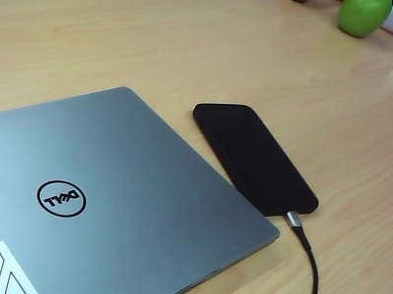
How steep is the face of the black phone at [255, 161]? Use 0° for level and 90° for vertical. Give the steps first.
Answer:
Normal (right, down, forward): x=0.37, y=-0.74, z=-0.56
Up: x=0.38, y=-0.75, z=-0.54
Result: 1°
